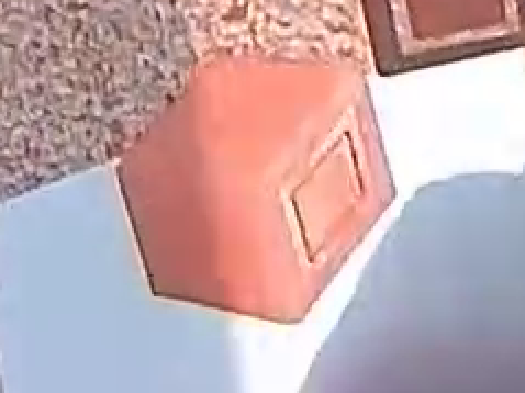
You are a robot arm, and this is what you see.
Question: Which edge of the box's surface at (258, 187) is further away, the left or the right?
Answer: Left

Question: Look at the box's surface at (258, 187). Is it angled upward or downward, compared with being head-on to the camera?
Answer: Up

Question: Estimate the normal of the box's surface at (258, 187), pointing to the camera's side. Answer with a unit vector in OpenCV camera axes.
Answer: x=-0.36, y=-0.24, z=-0.90

